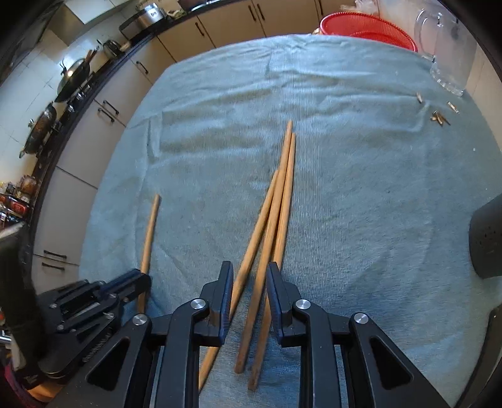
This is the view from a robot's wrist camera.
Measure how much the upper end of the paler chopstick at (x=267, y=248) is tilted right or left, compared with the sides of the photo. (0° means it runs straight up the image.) right by 12 degrees
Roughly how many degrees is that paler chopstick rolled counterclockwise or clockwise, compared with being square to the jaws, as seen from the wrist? clockwise by 14 degrees
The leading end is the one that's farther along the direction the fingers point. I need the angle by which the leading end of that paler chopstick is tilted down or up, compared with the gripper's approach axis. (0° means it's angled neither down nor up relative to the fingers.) up by 62 degrees
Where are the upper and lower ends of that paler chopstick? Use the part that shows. (x=290, y=120) and (x=236, y=373)
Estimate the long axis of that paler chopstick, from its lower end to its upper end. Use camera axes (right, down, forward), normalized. x=0.21, y=-0.93, z=0.29
